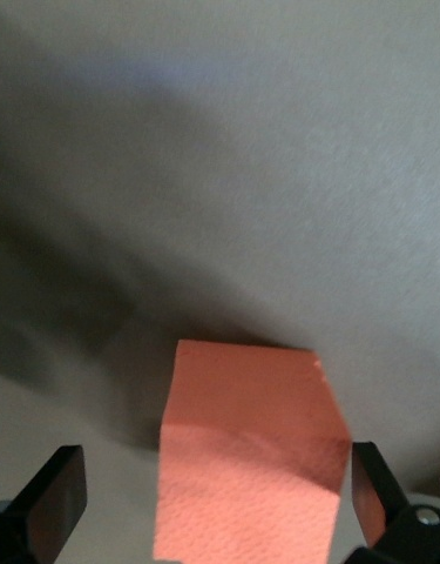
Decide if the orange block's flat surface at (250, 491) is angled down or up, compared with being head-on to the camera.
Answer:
down
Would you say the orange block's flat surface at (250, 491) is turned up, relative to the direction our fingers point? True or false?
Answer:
false
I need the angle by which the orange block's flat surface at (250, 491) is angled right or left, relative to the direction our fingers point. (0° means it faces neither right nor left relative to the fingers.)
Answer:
right by 2 deg
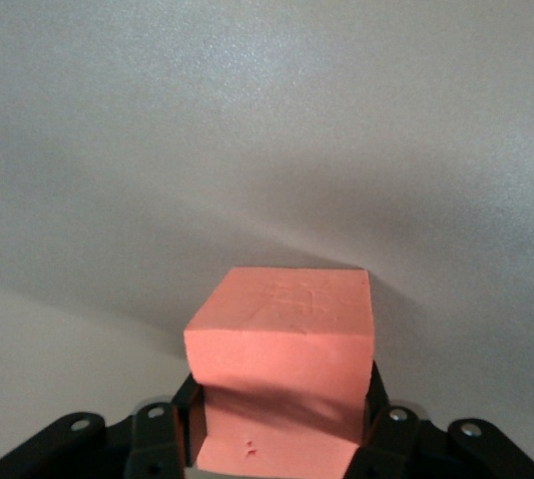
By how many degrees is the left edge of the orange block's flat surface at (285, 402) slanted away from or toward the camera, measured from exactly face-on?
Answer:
away by 10 deg
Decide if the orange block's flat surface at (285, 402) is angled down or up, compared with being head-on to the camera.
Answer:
down
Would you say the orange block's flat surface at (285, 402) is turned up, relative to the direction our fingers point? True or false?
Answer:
false
